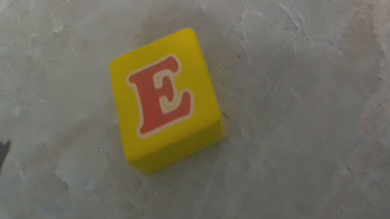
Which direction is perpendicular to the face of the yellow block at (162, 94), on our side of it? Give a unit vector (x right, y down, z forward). x=-0.14, y=-0.27, z=-0.95
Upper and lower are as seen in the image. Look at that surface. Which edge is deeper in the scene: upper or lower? the upper edge
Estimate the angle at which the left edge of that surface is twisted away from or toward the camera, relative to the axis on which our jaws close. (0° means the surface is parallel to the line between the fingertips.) away from the camera by 5°
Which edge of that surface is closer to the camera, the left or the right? the right edge
